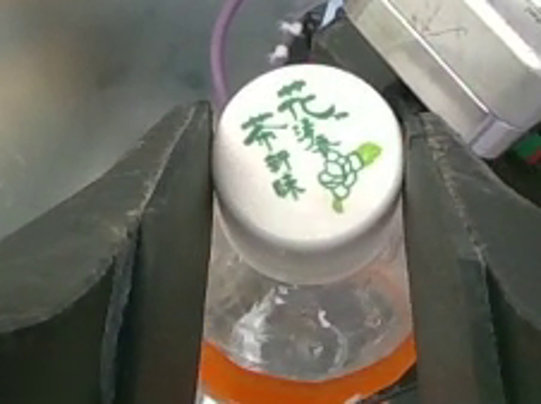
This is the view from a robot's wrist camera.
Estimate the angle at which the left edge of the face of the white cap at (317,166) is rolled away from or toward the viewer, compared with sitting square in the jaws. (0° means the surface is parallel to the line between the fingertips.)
1 deg toward
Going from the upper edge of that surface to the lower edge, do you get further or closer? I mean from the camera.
closer
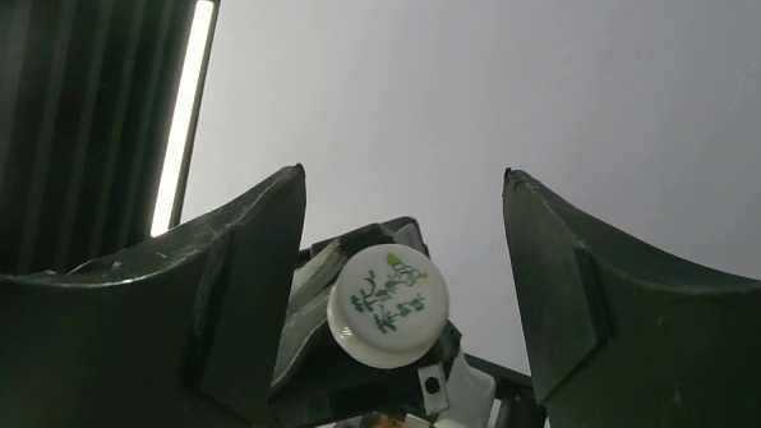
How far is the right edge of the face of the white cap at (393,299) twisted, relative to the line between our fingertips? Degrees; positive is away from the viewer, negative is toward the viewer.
9
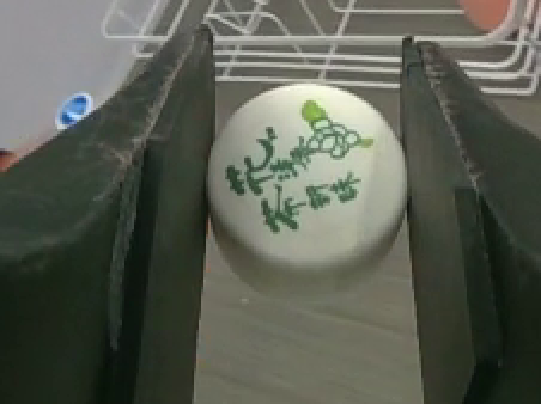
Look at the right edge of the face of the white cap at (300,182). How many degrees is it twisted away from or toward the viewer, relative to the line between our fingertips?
2 deg away
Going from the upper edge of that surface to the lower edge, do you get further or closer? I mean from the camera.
closer
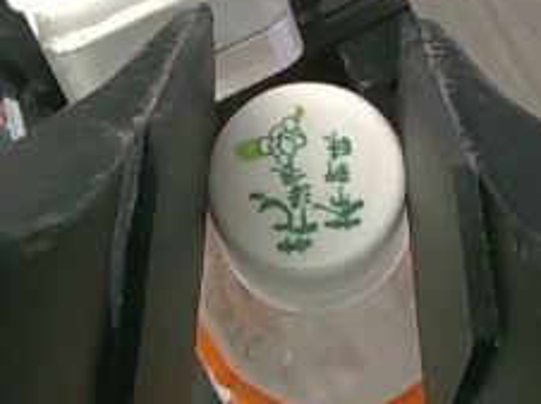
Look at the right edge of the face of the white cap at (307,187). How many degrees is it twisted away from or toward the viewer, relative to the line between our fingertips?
4 deg toward
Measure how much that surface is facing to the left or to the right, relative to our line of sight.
5 deg left
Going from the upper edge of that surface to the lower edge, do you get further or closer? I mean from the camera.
closer
